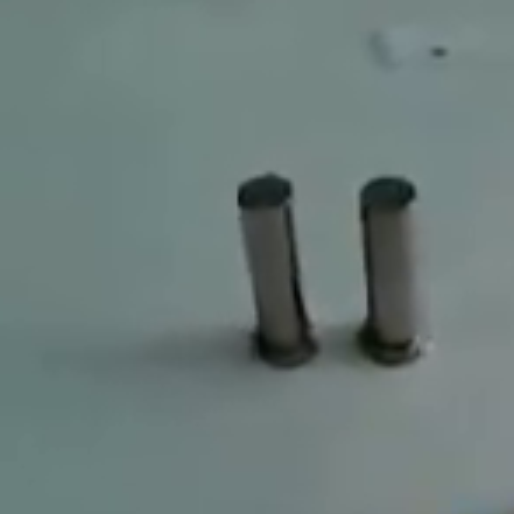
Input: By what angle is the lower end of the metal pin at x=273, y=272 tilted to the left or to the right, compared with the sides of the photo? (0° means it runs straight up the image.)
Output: 8° right
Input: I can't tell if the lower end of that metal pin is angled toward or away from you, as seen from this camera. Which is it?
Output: away
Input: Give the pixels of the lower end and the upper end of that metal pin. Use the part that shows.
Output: x=290, y=366 and x=262, y=176
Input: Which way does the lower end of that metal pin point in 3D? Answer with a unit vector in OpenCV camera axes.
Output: x=0.12, y=0.80, z=0.58
